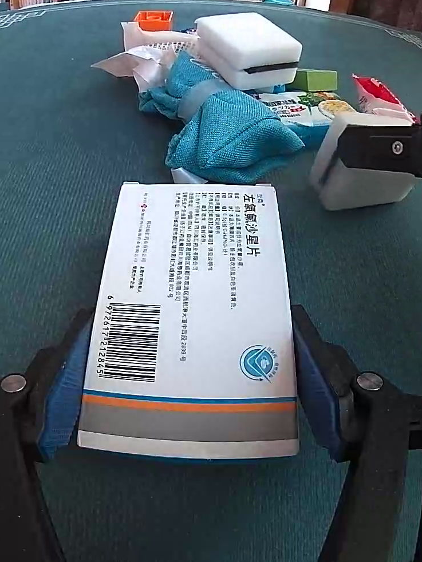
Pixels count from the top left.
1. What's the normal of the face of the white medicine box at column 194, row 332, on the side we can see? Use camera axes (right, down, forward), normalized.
x=0.04, y=-0.46, z=-0.88
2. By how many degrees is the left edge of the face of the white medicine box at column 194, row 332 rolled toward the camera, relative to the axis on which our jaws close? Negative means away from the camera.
-1
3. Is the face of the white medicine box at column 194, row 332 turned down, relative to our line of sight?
no
